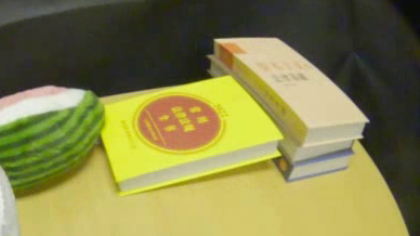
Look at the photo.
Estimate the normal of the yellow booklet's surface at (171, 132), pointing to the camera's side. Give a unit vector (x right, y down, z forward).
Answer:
x=0.03, y=-0.74, z=-0.67
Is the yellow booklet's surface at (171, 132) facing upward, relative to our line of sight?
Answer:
Yes
